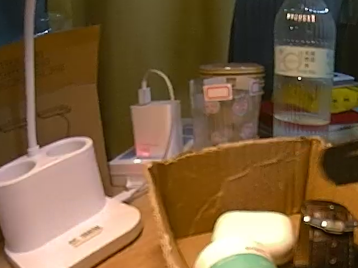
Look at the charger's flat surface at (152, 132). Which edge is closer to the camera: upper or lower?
The upper edge.
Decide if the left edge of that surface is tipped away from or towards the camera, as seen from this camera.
Away from the camera.
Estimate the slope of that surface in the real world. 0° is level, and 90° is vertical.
83°.
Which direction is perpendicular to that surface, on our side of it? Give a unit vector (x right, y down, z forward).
x=-0.43, y=0.17, z=-0.89
